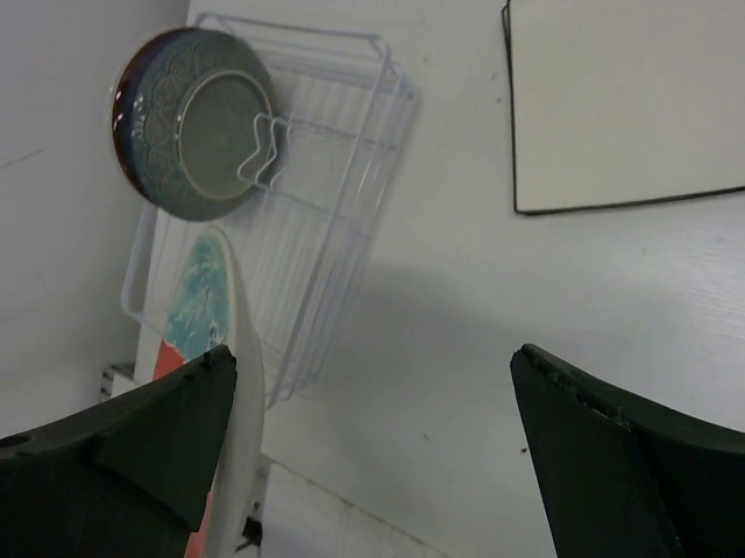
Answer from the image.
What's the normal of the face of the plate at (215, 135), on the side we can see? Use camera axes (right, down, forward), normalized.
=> x=0.81, y=0.38, z=-0.44
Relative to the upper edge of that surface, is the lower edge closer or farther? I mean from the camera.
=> farther
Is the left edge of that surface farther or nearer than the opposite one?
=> nearer
